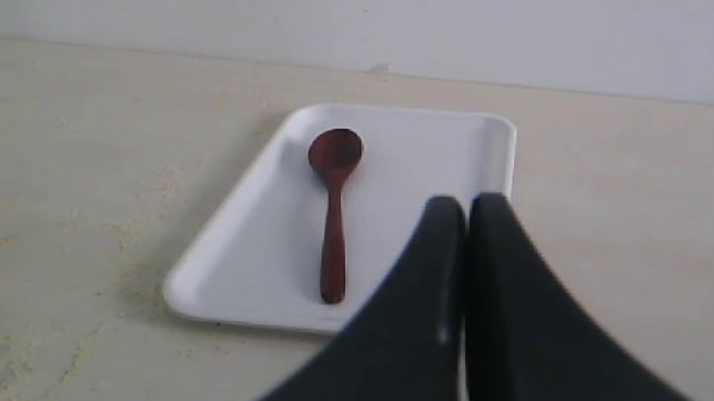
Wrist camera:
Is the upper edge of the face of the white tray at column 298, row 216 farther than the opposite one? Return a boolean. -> True
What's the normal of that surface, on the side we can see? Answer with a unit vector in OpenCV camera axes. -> x=-0.05, y=-0.82, z=-0.57
